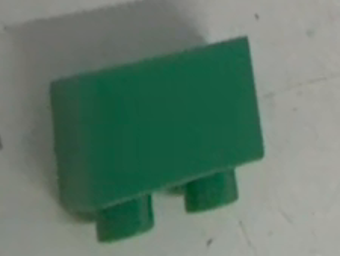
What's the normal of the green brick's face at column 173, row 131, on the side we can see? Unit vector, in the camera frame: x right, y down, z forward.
[0.41, -0.05, -0.91]

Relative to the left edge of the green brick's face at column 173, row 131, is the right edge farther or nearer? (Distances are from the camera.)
Farther

